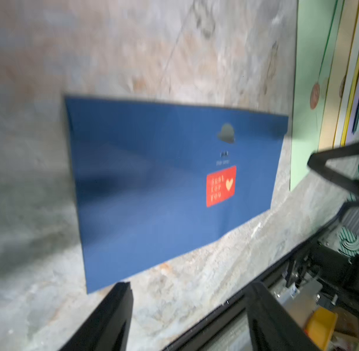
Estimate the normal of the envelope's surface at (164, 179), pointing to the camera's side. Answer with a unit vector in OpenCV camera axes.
(0.59, 0.27, -0.76)
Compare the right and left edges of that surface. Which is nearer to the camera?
left
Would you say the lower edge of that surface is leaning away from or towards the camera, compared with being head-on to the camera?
away
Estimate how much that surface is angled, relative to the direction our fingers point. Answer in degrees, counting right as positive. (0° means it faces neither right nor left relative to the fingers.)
39
